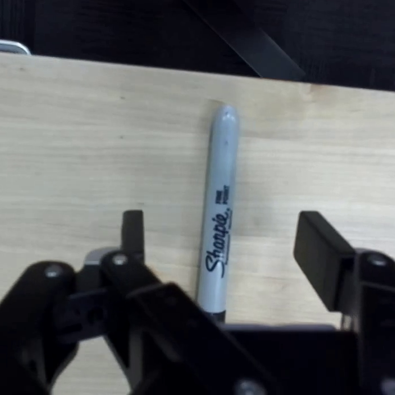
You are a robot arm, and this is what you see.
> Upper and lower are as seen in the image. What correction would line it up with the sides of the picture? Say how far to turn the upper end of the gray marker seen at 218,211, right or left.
Turn it left by 5 degrees
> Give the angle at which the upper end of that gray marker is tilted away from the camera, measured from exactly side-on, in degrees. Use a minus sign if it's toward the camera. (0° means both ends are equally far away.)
-8
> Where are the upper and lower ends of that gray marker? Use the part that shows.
227,105 and 209,319
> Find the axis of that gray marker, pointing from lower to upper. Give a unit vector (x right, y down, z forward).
(0.08, -0.99, -0.10)
